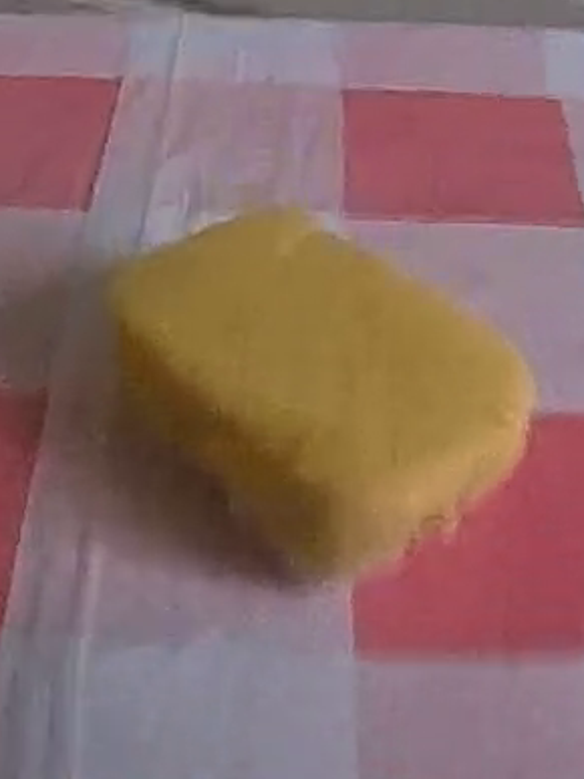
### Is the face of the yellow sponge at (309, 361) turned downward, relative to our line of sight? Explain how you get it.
Normal (right, down, forward): (0.08, -0.67, -0.73)
Result: no

